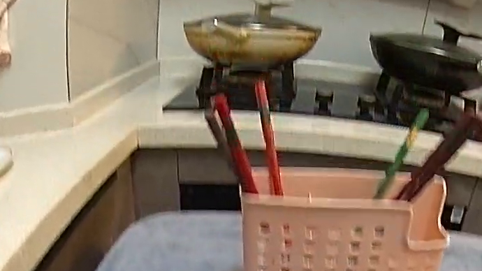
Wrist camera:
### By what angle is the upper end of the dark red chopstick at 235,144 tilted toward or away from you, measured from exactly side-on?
toward me by 27 deg

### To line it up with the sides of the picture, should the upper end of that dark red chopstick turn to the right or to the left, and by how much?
turn it to the right by 19 deg

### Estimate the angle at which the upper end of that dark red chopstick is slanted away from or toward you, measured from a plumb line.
toward me by 9 deg

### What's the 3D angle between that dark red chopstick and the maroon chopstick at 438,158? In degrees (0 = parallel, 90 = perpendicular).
38 deg

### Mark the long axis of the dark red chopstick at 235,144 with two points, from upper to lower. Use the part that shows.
217,94 and 252,195

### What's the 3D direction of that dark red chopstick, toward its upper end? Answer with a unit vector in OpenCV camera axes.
[-0.29, -0.86, -0.43]

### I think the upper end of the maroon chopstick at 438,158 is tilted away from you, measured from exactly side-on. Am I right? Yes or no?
no

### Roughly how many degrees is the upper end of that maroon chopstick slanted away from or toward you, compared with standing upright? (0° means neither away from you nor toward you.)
toward me by 1 deg

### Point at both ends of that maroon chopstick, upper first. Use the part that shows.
476,114 and 401,202

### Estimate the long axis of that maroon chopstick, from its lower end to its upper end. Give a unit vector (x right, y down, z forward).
[0.37, -0.80, -0.47]

